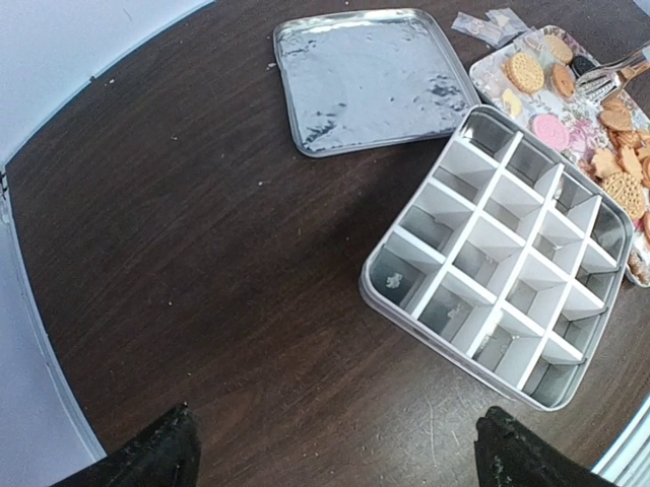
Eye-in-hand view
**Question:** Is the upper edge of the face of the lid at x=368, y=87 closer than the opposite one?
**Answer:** no

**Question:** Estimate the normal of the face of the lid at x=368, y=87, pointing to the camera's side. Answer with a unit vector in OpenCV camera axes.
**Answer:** x=-0.04, y=-0.25, z=-0.97

